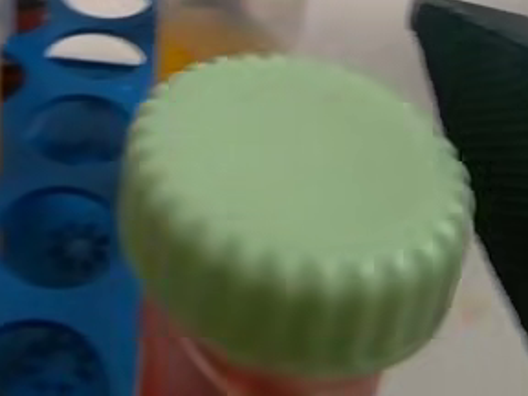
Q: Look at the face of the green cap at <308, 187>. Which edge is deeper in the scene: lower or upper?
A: the upper edge
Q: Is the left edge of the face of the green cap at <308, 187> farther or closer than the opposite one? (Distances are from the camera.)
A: closer
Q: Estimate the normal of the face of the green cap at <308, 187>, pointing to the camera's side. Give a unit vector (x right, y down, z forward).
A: [0.17, -0.70, -0.69]
